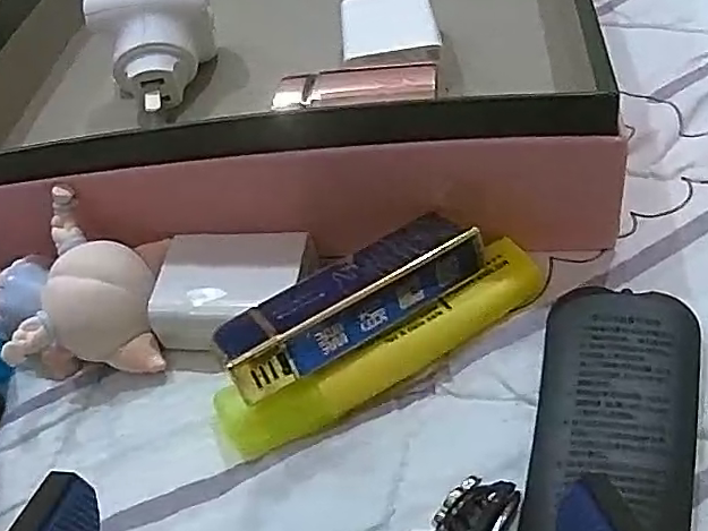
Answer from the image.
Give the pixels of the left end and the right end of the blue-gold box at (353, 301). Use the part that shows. (229, 373) and (478, 229)
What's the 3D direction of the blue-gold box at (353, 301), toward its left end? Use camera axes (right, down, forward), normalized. x=-0.84, y=0.47, z=-0.27
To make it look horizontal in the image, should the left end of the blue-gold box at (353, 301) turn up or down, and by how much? Turn it up by 30°.
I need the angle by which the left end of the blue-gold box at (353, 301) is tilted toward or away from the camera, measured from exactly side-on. Toward by 15°.
